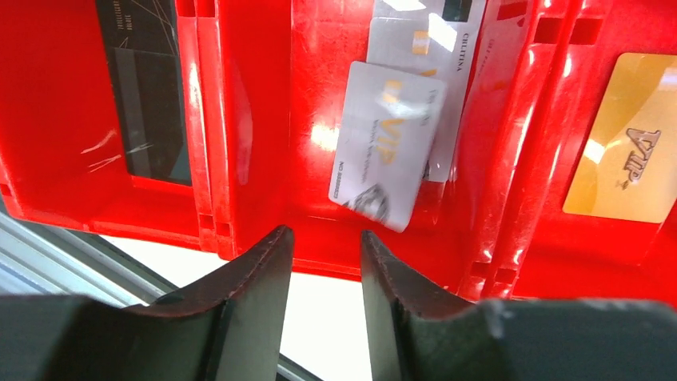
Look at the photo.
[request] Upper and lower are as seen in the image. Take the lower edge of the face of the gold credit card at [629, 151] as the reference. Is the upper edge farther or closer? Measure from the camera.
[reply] closer
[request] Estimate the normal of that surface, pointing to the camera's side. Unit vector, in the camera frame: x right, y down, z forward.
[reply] x=-0.18, y=0.39, z=-0.90
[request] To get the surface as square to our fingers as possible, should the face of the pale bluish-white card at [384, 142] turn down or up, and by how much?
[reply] turn it down by 26°
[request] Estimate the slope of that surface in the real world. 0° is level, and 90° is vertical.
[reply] 3°
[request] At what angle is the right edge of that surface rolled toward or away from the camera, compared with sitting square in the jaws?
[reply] toward the camera by 8°
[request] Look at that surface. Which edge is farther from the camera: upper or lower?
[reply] the lower edge
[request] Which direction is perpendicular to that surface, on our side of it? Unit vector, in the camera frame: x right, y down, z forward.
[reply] x=-0.15, y=0.40, z=-0.91
